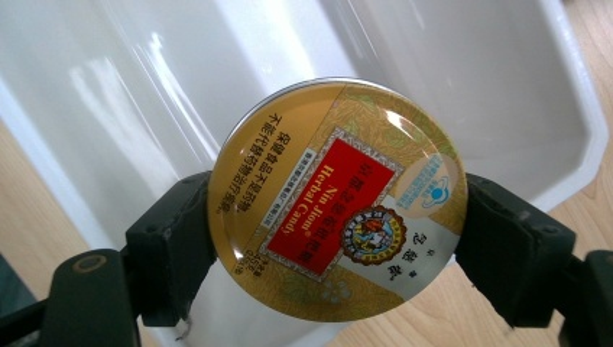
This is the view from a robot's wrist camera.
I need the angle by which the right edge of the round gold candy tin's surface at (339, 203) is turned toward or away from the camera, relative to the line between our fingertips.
0 degrees
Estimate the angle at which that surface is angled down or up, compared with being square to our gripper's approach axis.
down by 1 degree
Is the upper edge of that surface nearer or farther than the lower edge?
nearer
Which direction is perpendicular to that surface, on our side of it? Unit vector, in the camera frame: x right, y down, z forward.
x=0.01, y=0.31, z=-0.95
